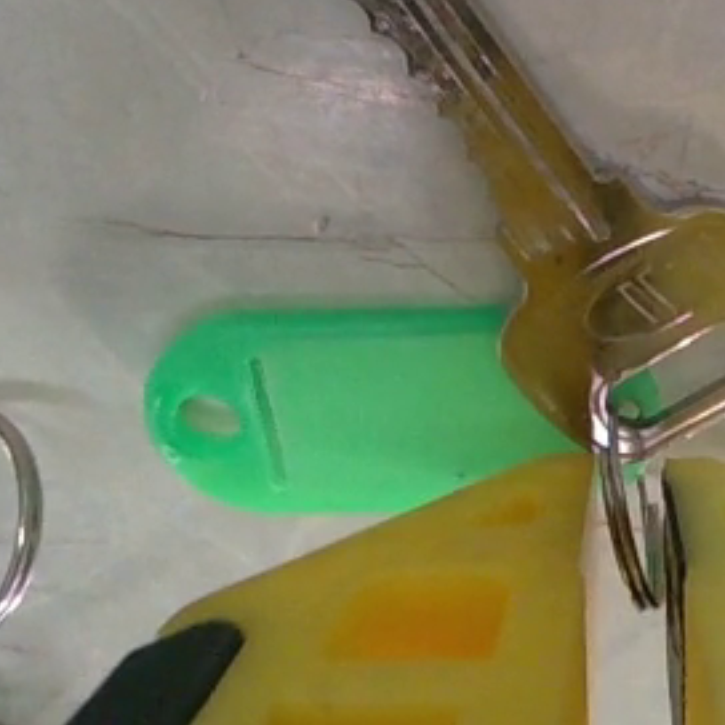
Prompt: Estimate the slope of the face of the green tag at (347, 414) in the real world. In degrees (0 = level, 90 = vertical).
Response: 3°

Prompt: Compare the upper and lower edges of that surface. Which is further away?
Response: lower

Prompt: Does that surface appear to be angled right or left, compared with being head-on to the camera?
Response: left

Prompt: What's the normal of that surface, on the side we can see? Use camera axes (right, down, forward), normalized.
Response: x=-0.29, y=0.59, z=-0.75

